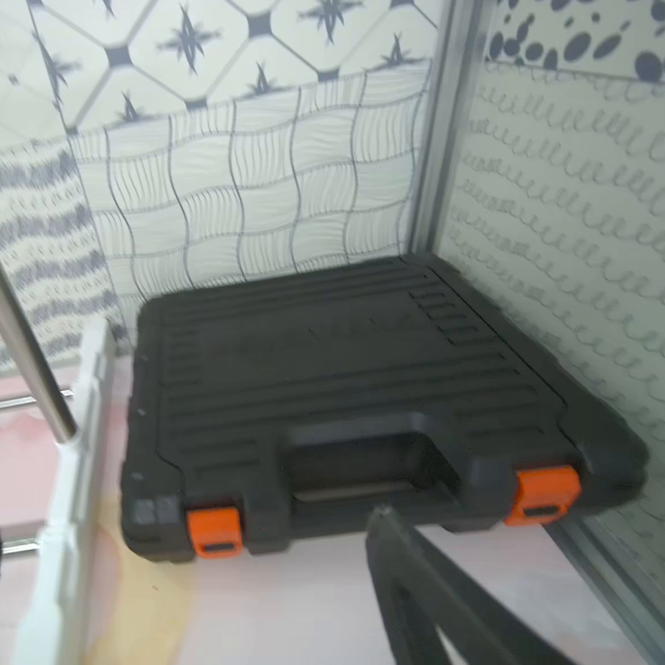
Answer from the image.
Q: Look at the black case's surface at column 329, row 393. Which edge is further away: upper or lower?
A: Upper.
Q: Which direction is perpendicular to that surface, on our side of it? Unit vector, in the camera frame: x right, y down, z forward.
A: (0.07, -0.77, -0.63)
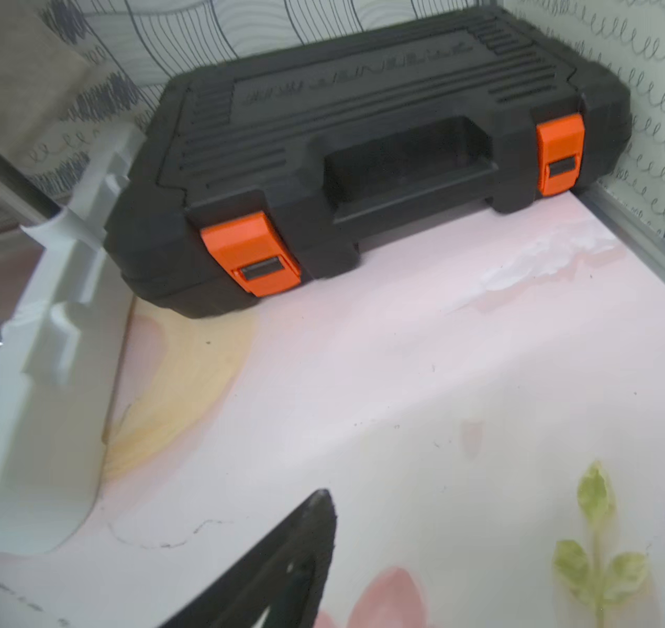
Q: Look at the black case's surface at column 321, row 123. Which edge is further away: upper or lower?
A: Upper.
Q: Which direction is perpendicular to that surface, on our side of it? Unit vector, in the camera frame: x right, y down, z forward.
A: (-0.39, -0.62, -0.68)
